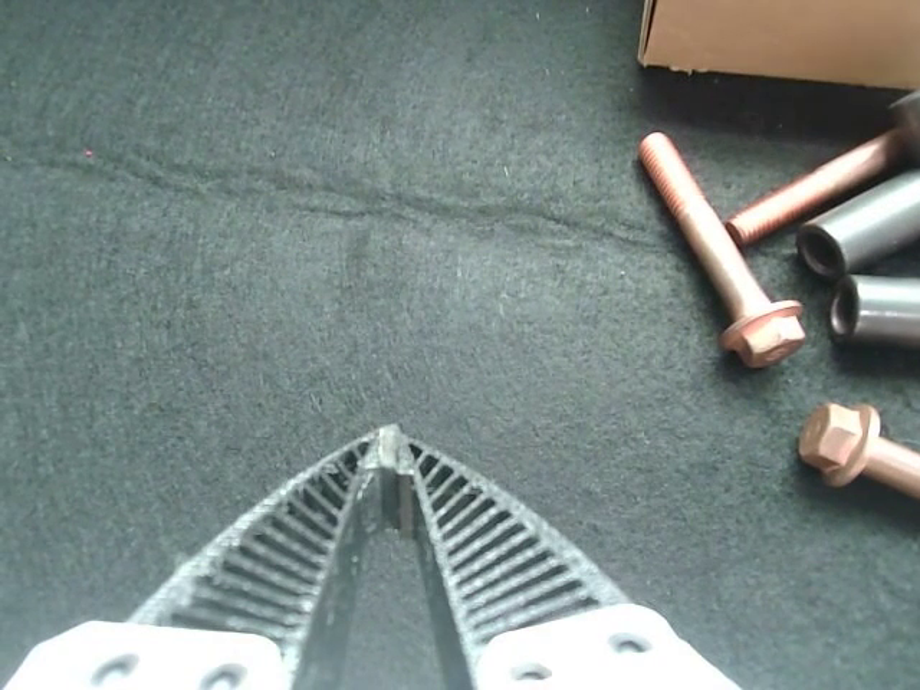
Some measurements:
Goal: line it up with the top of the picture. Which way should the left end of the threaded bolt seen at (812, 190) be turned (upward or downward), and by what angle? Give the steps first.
Ends: left (730, 235); right (903, 139)
Result: turn it upward by 29 deg
